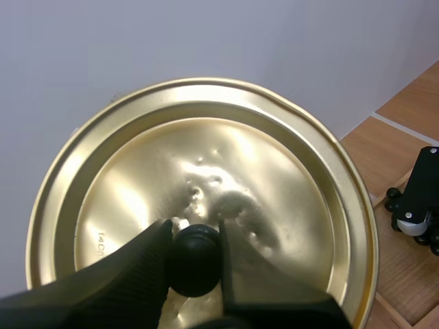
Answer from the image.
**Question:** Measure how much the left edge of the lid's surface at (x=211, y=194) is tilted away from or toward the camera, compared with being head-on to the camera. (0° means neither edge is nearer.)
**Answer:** Away by 5°

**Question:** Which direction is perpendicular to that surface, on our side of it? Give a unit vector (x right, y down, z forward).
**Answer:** (-0.06, -0.09, -0.99)

